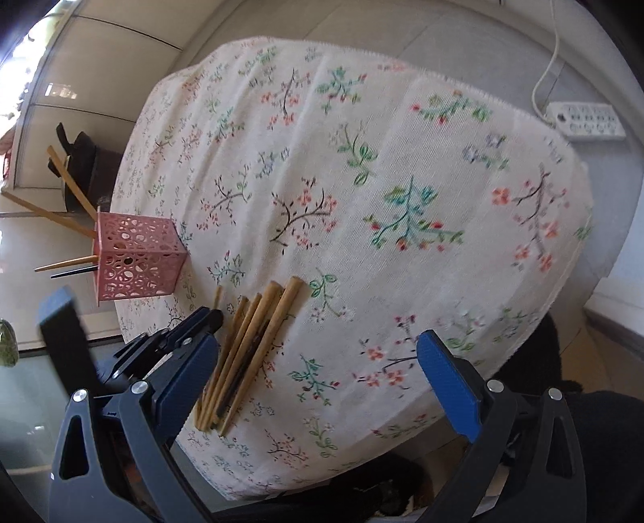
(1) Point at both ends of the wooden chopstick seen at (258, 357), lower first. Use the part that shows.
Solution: (220, 434) and (298, 278)
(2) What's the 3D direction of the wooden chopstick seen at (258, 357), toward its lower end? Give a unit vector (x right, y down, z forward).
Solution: [-0.46, 0.85, 0.26]
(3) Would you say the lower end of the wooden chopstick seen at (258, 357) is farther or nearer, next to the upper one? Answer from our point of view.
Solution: farther
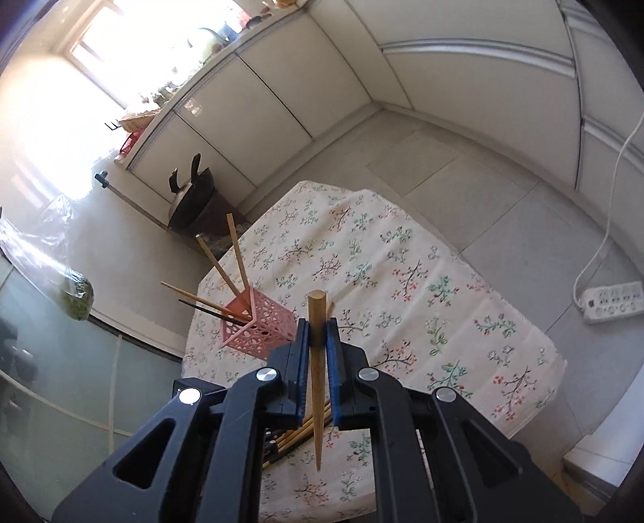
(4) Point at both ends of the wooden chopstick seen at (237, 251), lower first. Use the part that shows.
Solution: (247, 289) and (229, 213)
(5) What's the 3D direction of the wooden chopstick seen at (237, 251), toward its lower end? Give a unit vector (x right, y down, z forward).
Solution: [0.19, 0.96, 0.20]
